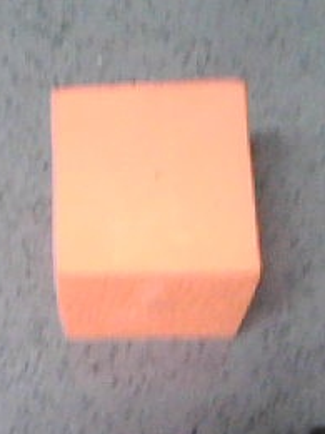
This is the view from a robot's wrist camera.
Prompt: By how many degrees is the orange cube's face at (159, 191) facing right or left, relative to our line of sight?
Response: Right by 4 degrees.

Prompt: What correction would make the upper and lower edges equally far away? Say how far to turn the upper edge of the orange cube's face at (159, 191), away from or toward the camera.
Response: Turn it toward the camera by 28 degrees.

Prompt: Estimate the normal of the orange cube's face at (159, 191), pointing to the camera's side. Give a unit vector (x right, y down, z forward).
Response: x=0.06, y=-0.44, z=-0.89

